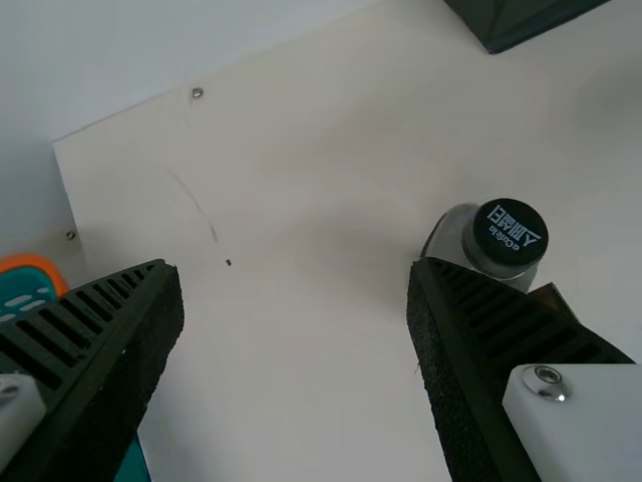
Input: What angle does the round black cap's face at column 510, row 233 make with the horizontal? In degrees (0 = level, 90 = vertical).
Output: 1°
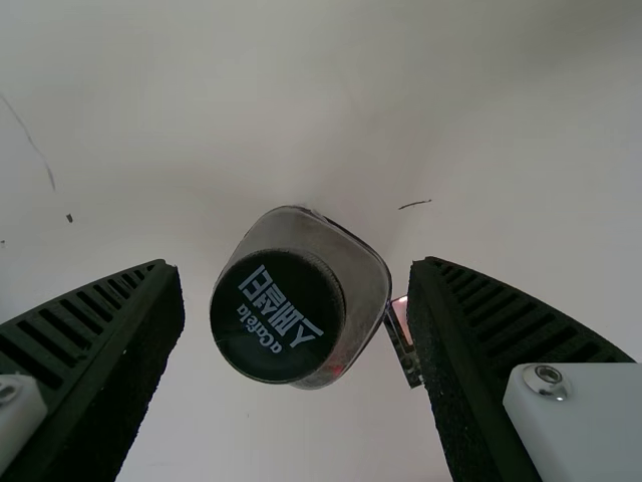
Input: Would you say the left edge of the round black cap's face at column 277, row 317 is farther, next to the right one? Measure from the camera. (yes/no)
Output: Yes
